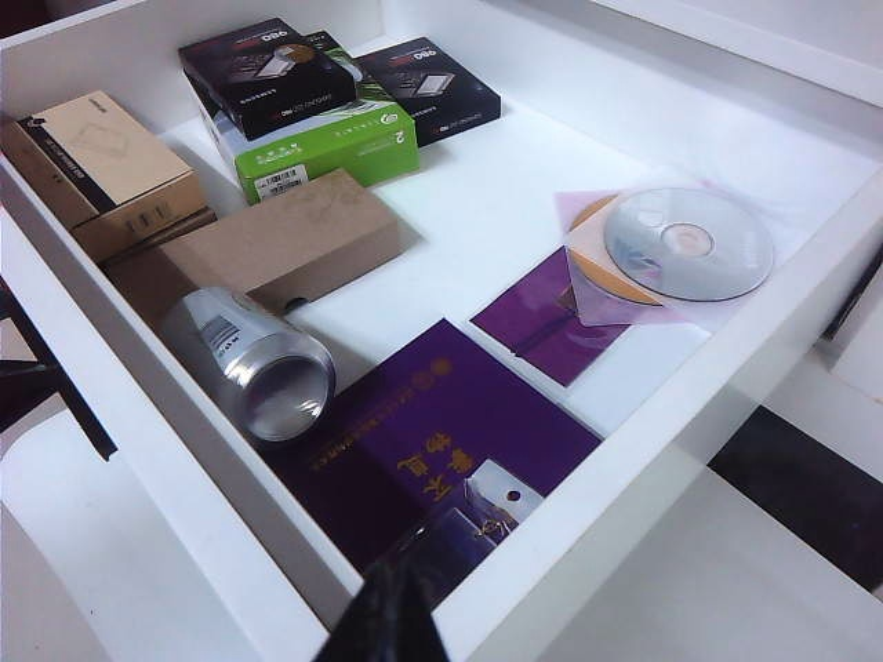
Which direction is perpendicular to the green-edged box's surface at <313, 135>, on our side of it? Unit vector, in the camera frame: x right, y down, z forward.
[-0.02, -0.60, -0.80]

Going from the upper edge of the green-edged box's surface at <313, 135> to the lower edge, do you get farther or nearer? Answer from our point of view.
nearer

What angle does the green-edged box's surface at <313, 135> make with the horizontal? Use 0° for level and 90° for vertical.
3 degrees

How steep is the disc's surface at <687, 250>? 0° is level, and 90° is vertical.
1 degree

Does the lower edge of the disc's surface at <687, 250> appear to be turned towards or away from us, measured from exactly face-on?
towards us

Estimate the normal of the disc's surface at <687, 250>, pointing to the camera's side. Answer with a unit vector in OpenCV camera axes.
[-0.05, -0.62, -0.78]

